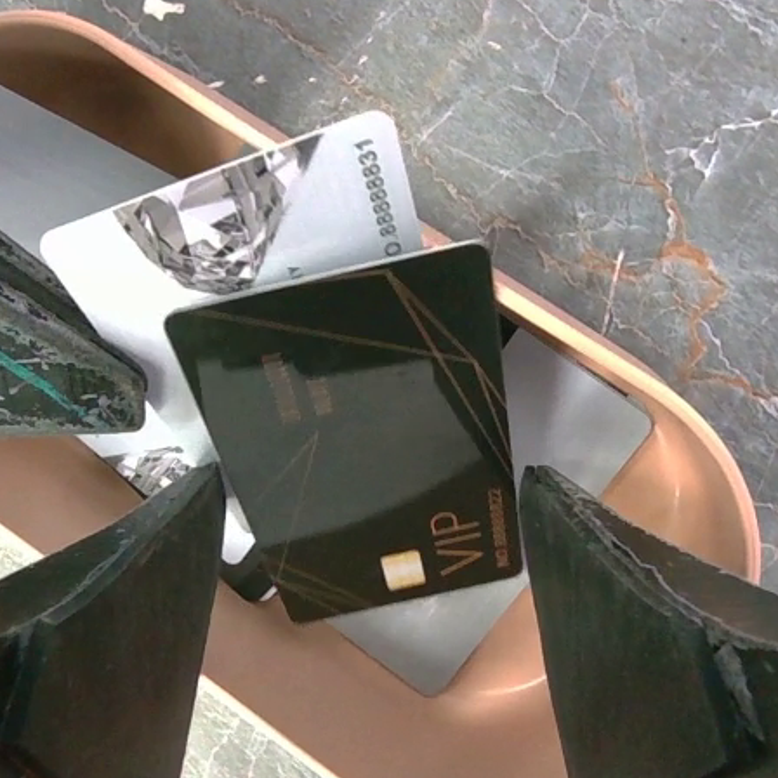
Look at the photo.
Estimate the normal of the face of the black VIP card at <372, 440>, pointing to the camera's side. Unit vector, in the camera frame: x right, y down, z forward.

[-0.01, 0.51, -0.86]

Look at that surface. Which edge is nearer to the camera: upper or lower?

Upper

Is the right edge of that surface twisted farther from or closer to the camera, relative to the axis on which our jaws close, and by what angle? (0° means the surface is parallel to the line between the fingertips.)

1° closer

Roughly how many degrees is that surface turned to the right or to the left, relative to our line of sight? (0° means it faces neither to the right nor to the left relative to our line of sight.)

2° left

